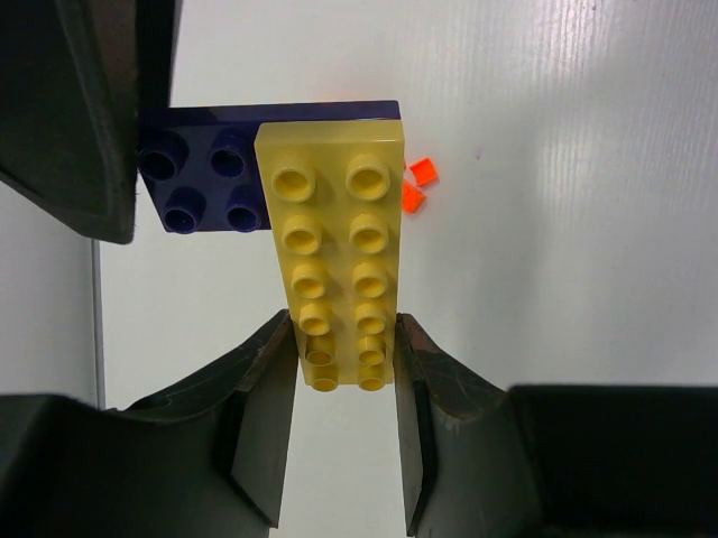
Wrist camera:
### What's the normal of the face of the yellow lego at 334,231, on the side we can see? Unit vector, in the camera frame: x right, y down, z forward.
x=-0.01, y=0.68, z=-0.74

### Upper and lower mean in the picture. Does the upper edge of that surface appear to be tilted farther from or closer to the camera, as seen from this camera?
Closer to the camera

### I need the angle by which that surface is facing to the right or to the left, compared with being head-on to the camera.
3° to the left

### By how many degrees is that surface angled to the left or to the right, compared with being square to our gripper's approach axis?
0°

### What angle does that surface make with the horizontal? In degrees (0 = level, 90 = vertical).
44°

